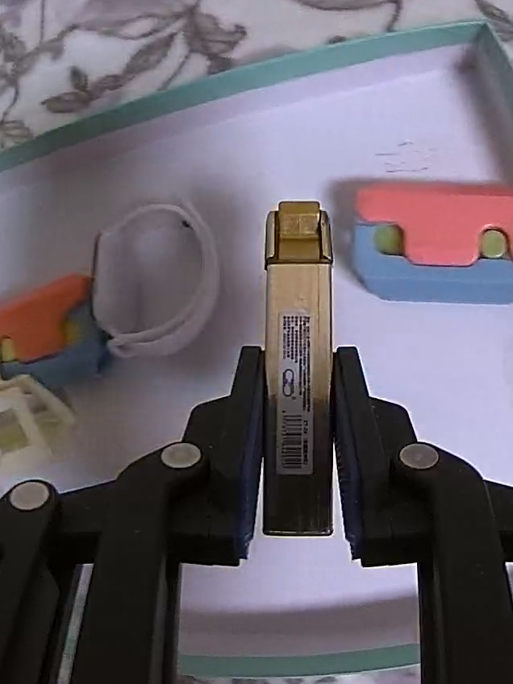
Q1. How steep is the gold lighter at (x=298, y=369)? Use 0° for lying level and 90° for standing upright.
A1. 5°

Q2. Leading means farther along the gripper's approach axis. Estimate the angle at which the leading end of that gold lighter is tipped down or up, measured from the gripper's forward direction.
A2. up by 55°

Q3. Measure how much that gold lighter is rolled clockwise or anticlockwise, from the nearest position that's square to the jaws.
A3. 0°

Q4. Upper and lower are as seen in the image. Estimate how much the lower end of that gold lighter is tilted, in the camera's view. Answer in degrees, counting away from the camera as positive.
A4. -5

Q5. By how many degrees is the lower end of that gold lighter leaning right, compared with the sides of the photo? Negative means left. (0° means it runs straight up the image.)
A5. 0

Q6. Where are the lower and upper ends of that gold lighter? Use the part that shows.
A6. (x=296, y=535) and (x=298, y=201)

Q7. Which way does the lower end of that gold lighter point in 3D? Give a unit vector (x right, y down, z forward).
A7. (-0.03, 0.99, -0.13)

